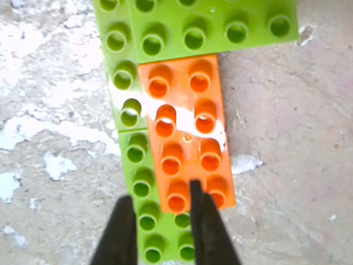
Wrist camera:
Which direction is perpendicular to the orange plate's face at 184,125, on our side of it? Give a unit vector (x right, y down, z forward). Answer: x=-0.05, y=0.50, z=-0.86
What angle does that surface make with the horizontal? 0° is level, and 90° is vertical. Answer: 0 deg
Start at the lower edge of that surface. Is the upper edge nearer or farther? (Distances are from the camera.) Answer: Nearer
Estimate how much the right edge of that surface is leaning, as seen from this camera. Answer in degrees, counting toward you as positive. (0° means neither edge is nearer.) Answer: 2
